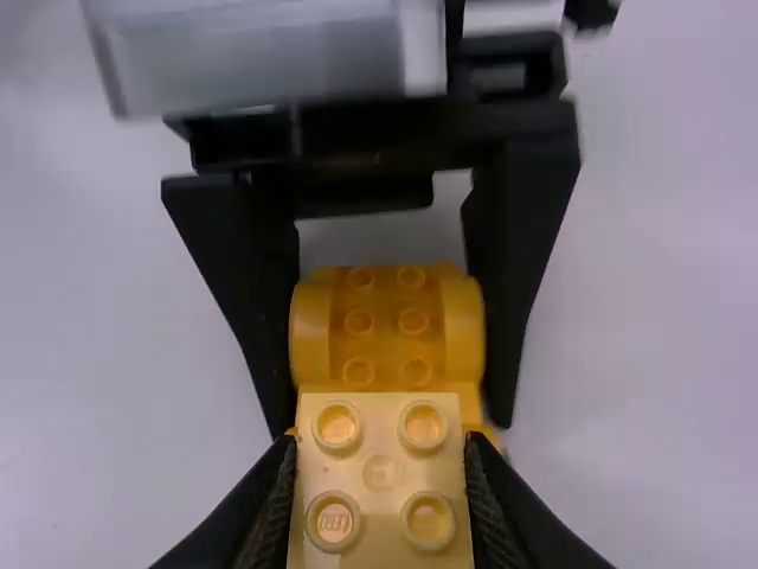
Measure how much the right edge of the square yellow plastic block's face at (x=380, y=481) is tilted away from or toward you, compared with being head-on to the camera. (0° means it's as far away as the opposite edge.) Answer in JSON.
{"direction": "toward", "degrees": 3}

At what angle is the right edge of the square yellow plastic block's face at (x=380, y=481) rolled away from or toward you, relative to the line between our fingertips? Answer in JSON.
{"direction": "toward", "degrees": 2}

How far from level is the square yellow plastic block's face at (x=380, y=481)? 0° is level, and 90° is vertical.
5°.

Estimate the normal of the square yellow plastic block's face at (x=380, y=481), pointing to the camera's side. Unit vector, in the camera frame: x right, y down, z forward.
[-0.05, -0.49, -0.87]

